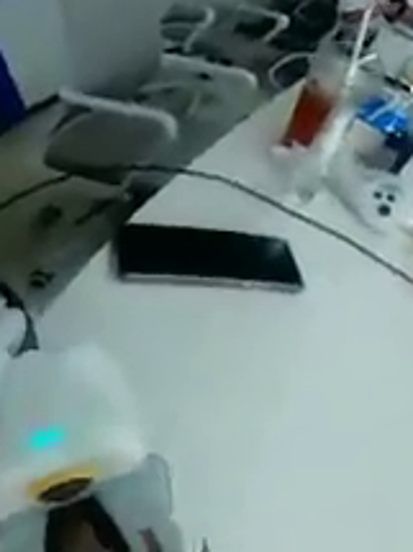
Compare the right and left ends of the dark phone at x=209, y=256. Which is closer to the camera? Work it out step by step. Ends: left x=110, y=250; right x=307, y=269
Axis, right to left (right, down, forward): x=-0.96, y=-0.11, z=-0.26
Result: Left.
